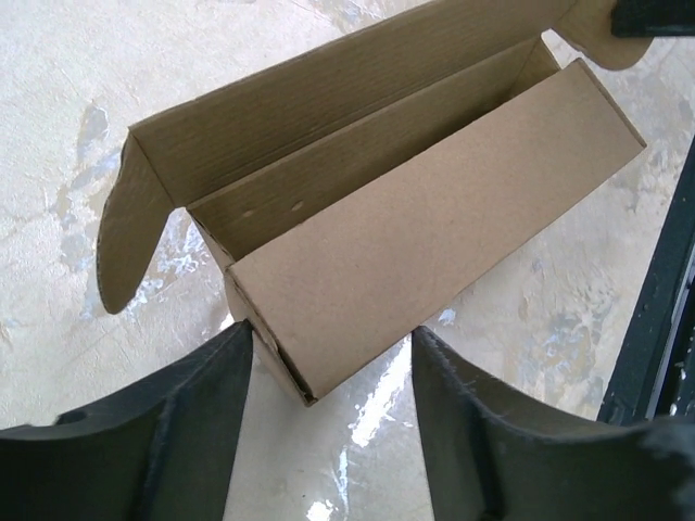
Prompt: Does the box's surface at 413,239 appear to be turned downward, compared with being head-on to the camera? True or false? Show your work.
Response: Normal (right, down, forward): [0.22, -0.23, -0.95]
Result: False

